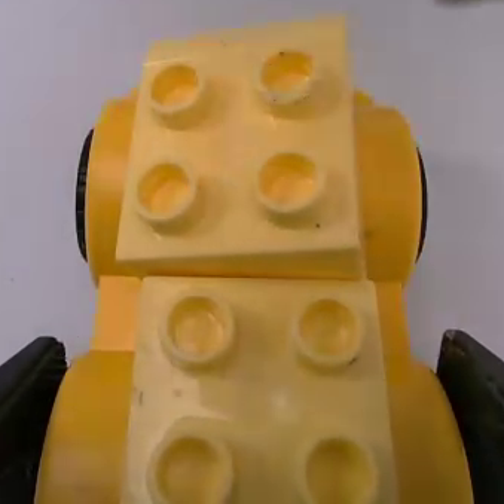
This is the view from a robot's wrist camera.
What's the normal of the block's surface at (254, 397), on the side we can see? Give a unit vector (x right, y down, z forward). (-0.03, -0.36, -0.93)
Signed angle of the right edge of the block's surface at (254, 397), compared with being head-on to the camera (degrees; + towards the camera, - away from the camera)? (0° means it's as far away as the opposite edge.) 1
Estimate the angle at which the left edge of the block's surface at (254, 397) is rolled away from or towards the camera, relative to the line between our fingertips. 1° away
